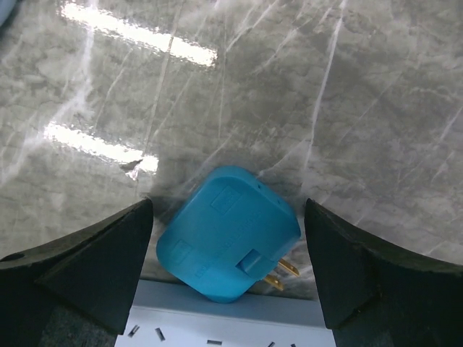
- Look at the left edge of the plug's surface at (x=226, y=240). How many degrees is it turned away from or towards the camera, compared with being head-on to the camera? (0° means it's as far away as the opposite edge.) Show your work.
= Normal (right, down, forward): [-0.04, 0.31, -0.95]
Result: away by 4 deg
